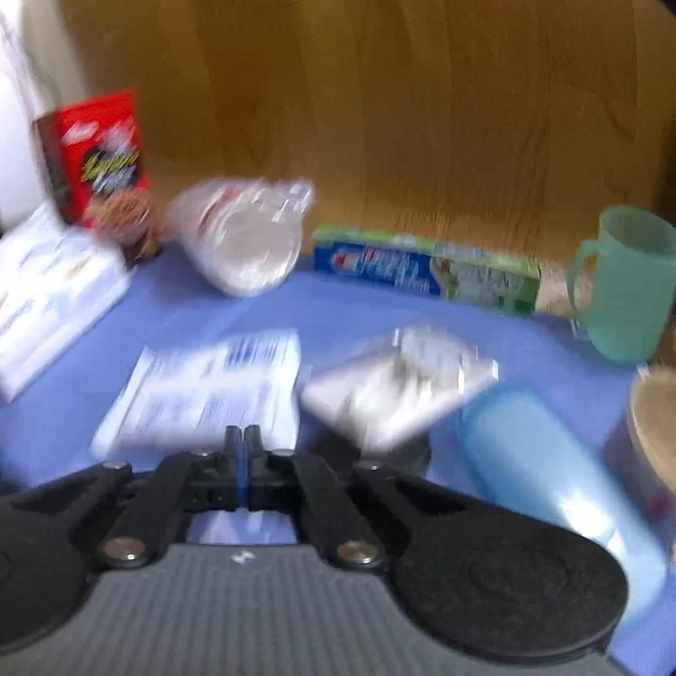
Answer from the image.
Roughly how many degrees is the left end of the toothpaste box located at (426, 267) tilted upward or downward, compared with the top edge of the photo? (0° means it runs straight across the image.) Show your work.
Ends: left (311, 247); right (538, 293)
Result: 11° up
